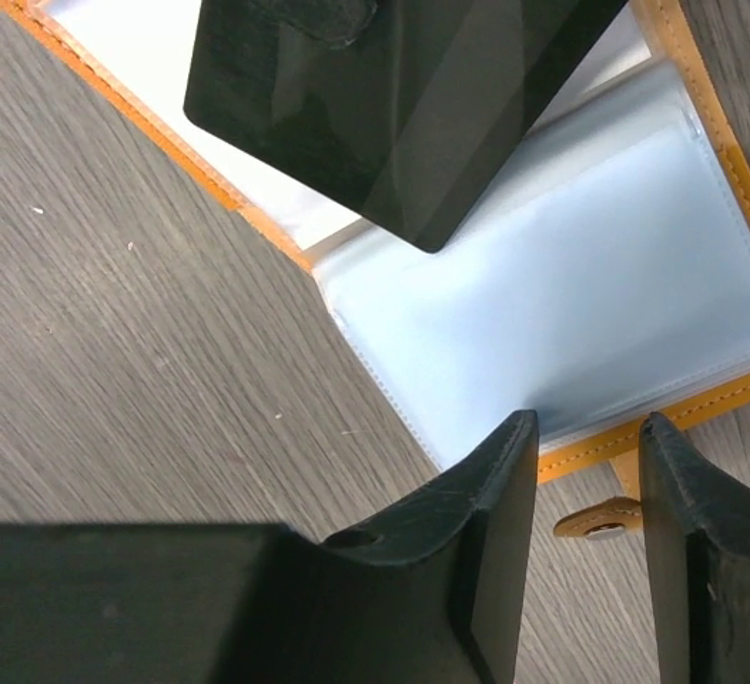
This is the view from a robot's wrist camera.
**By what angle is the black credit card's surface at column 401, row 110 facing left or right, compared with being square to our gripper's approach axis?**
Right by 3°

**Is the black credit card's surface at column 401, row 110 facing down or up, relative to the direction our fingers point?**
Up

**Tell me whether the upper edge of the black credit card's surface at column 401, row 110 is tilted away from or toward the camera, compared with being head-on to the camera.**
Toward

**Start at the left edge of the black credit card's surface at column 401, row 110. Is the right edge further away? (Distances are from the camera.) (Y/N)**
N

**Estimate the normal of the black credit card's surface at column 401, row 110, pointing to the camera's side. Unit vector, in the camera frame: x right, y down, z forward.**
(-0.22, 0.57, -0.79)

